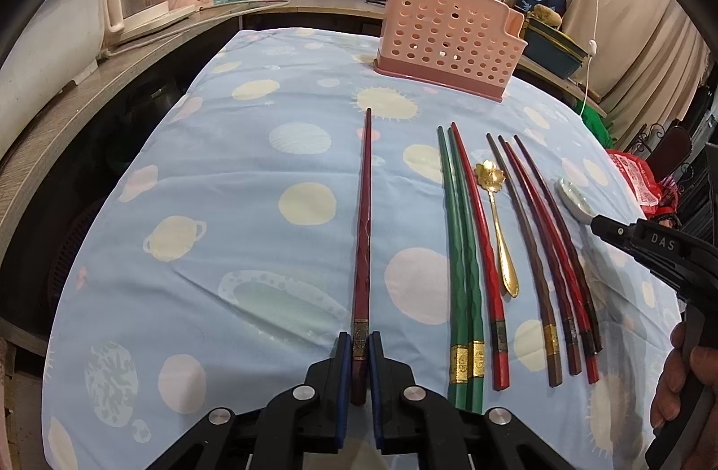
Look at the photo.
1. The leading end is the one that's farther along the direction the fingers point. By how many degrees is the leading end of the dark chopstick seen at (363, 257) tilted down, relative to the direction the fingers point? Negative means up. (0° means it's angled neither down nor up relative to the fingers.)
-45
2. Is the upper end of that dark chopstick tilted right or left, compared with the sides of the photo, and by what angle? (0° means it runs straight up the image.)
Right by 2 deg.
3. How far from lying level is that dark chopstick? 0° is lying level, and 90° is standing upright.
2 deg.
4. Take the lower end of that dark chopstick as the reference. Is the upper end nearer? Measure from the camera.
No.
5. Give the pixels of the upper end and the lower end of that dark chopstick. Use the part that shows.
(368, 108) and (357, 405)
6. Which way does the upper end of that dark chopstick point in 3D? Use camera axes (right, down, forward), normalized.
(0.04, -0.80, 0.59)
